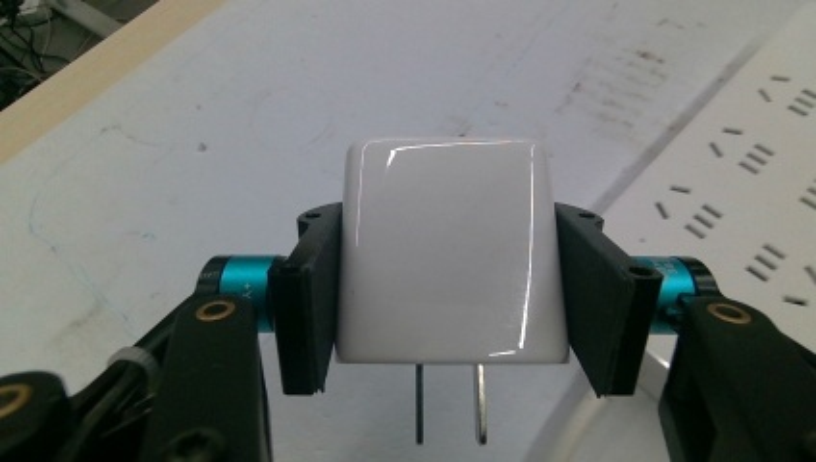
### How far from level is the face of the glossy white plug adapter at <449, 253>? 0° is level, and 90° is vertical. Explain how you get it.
Normal (right, down, forward): x=-0.04, y=-0.27, z=-0.96
Up: x=-0.08, y=-0.43, z=-0.90
Result: 10°.

